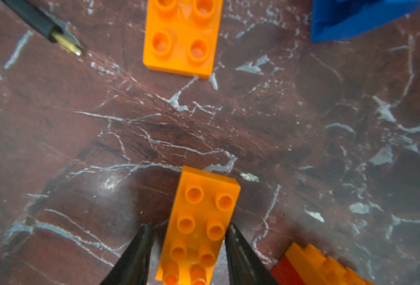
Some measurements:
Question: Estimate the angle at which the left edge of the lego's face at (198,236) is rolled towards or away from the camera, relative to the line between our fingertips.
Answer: 0°

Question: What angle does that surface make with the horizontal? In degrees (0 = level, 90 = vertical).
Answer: 3°

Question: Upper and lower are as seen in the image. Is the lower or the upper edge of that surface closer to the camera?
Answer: the upper edge

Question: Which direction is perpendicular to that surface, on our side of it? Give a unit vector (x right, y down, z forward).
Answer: [0.13, 0.17, -0.98]

